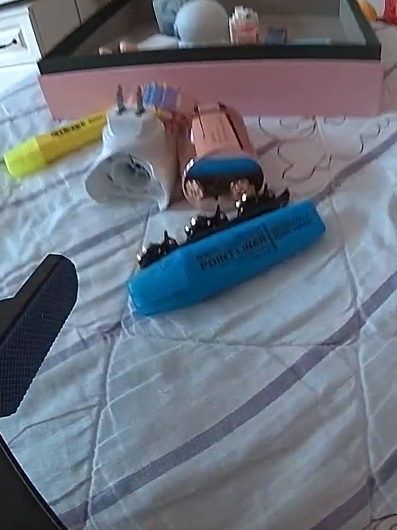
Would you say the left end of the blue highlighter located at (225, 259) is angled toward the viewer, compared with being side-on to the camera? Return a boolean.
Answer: True
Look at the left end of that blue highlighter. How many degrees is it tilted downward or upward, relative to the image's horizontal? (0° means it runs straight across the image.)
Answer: 24 deg down.
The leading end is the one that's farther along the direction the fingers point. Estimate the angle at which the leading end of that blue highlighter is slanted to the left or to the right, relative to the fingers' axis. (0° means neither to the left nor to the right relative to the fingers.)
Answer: 66 deg right.
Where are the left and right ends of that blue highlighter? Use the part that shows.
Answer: (130, 300) and (319, 214)
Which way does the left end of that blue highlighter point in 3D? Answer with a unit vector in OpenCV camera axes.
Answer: x=-0.91, y=0.40, z=-0.13
